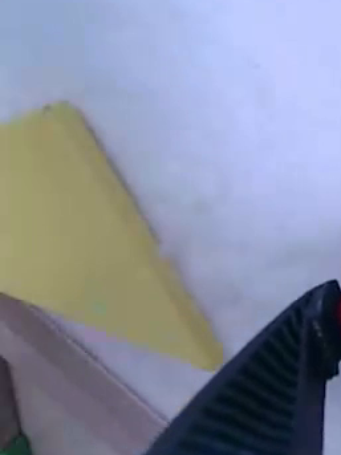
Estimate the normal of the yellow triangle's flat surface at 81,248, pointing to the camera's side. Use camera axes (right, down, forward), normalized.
x=-0.37, y=0.37, z=-0.85
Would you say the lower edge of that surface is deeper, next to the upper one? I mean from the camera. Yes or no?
yes
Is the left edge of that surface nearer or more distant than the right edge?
more distant
